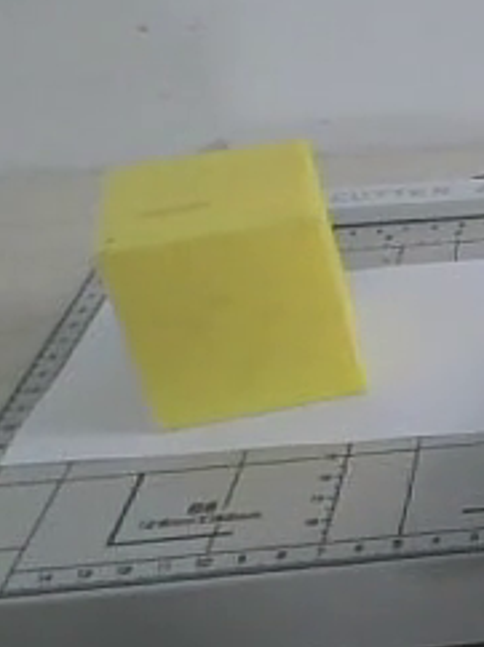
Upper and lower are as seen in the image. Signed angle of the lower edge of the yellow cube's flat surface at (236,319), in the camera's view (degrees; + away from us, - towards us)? 26
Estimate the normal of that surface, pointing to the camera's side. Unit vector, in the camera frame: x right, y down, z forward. x=0.02, y=0.45, z=-0.90
